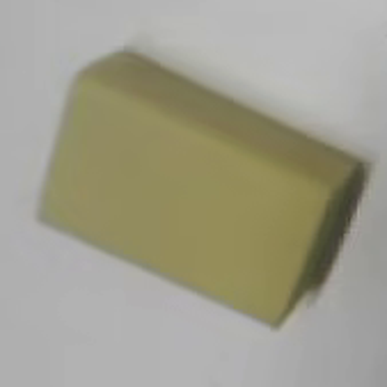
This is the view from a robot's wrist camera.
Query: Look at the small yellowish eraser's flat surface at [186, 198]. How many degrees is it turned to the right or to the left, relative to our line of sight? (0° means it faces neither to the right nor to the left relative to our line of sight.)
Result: 27° left
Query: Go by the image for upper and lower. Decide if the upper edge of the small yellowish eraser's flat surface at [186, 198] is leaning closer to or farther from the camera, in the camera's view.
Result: Closer
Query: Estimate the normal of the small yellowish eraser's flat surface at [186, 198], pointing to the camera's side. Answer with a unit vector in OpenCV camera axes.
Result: [-0.43, 0.32, -0.84]
